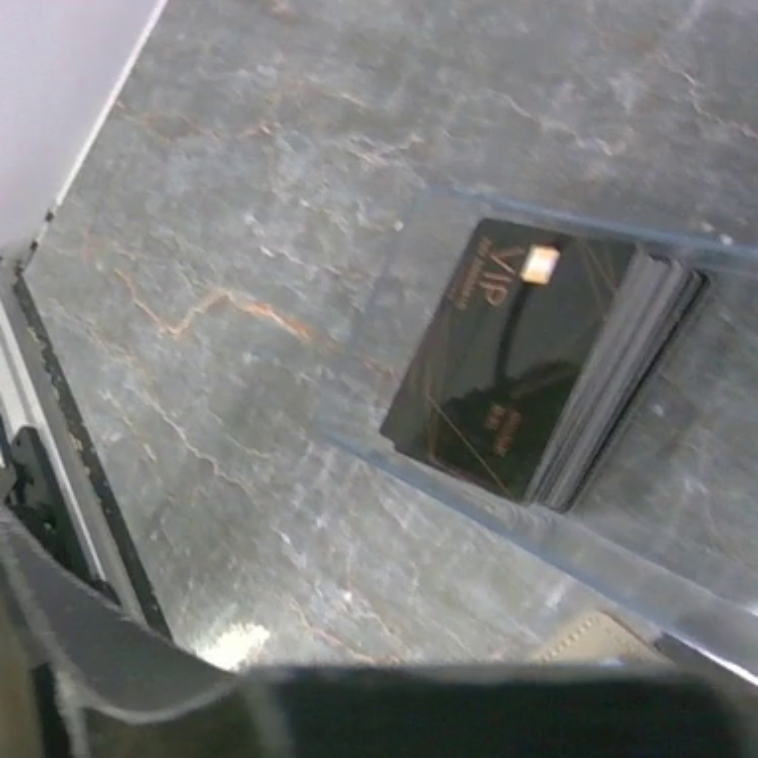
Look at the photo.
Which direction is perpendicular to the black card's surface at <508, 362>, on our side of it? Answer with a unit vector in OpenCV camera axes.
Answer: x=-0.65, y=-0.20, z=-0.74
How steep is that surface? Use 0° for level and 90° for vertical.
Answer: 1°
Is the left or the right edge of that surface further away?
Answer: left
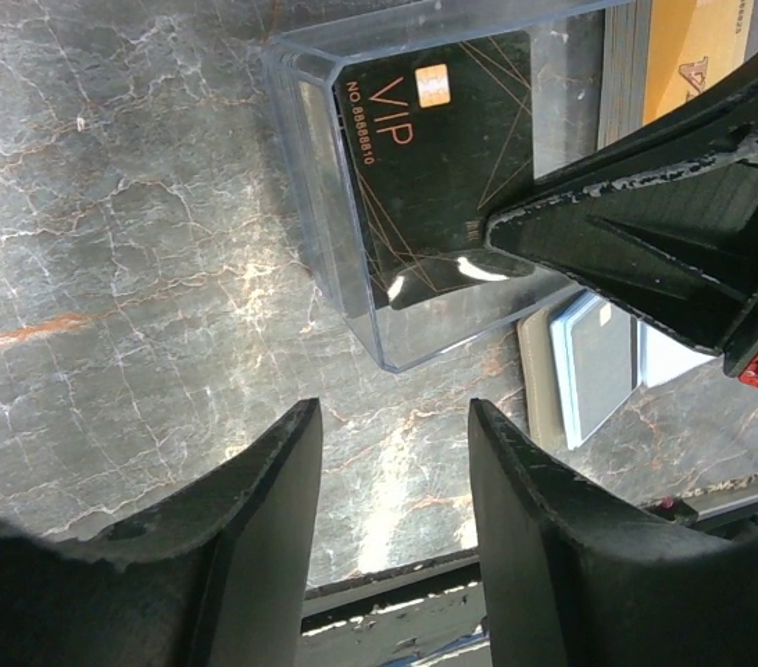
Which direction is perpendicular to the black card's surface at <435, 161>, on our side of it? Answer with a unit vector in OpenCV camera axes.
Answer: x=0.30, y=0.56, z=-0.77
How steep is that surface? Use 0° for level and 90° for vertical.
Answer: 9°
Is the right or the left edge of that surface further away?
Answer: right
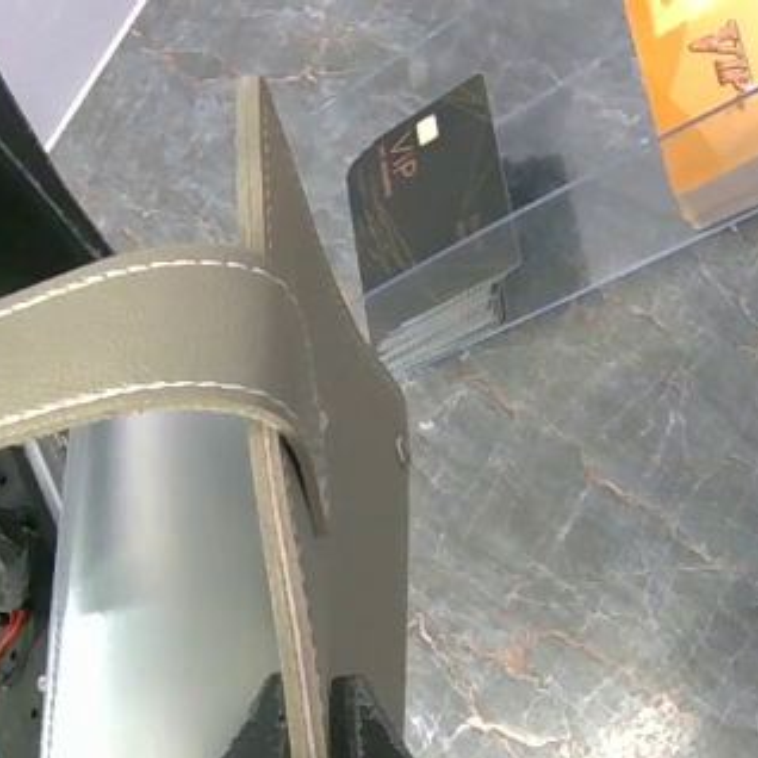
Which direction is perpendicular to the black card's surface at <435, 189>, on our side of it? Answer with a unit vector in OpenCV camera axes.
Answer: x=-0.61, y=-0.32, z=-0.72
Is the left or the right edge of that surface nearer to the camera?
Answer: right
